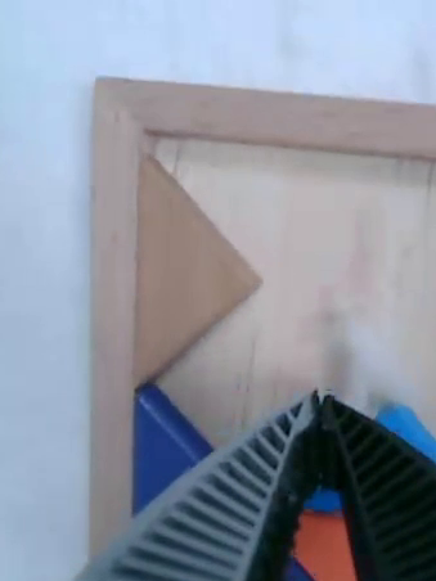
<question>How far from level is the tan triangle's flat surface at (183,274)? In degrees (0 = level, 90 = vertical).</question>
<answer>1°</answer>
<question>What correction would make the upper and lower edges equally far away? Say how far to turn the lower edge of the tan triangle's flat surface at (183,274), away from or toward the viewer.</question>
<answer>Turn it 2° toward the viewer</answer>
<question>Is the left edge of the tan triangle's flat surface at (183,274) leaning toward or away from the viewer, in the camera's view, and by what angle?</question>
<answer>19° away</answer>
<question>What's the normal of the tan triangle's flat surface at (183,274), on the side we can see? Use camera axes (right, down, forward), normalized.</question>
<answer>(-0.28, 0.06, -0.96)</answer>
